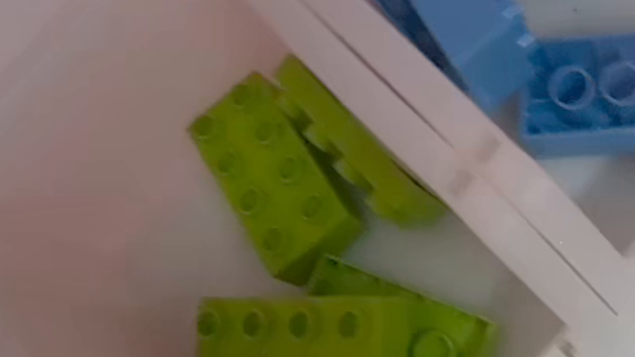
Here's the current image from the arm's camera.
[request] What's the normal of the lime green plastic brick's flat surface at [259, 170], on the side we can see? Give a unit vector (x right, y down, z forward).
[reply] (-0.46, -0.22, -0.86)
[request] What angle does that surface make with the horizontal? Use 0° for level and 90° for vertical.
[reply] 3°
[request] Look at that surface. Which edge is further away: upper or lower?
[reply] upper
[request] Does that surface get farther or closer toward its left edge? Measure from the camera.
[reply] farther
